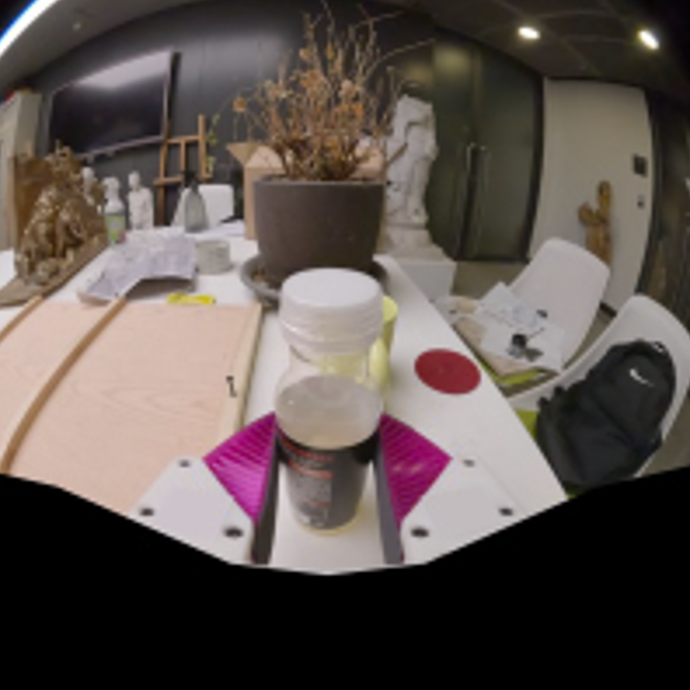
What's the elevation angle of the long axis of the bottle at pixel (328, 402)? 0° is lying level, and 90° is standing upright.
83°
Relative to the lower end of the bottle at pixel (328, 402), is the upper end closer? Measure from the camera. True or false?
True
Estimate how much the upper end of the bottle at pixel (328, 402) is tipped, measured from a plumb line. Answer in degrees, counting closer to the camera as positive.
-7
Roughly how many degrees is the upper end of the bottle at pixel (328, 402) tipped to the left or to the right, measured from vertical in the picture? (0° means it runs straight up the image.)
To the right by 2°
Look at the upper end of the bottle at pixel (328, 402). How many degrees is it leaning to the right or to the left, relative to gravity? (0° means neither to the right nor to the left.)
To the left by 3°
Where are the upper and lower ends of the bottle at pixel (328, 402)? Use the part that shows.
(332, 270) and (324, 531)
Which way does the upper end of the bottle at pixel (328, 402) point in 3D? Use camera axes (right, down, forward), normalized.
(0.04, -0.89, -0.46)
